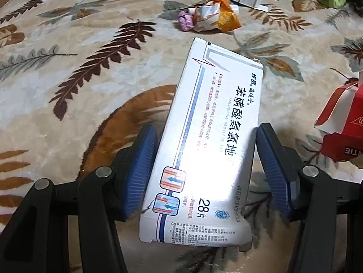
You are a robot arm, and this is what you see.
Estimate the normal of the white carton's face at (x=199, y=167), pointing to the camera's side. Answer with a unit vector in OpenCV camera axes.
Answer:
x=0.18, y=-0.28, z=-0.94
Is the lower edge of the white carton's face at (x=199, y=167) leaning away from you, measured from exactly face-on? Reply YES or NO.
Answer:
NO
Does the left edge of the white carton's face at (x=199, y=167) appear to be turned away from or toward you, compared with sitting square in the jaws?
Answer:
toward me
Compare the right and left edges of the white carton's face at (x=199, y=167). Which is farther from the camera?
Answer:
the right edge
